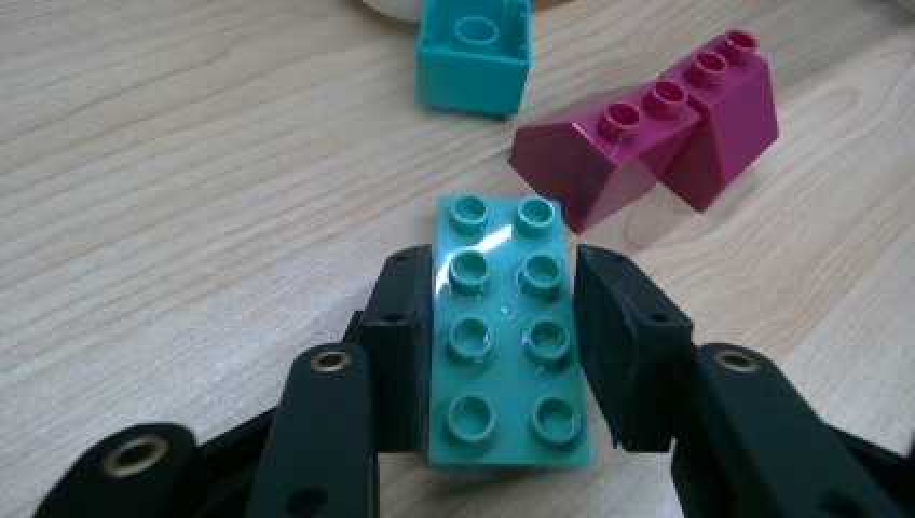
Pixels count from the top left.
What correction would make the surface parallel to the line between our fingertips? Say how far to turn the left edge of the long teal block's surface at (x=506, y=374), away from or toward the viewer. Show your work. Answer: Normal (right, down, forward): (0.07, -0.55, -0.83)
Line between the fingertips: (1.00, 0.01, 0.00)
Result: turn it 4 deg away from the viewer
